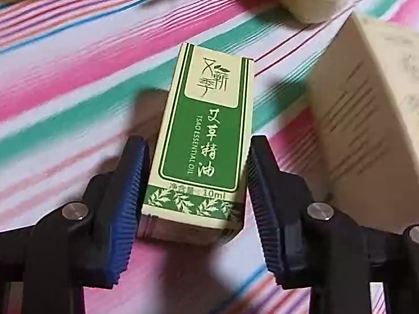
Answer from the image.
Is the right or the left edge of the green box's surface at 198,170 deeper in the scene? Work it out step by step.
Normal (right, down, forward): x=0.24, y=-0.33, z=-0.91
Result: right
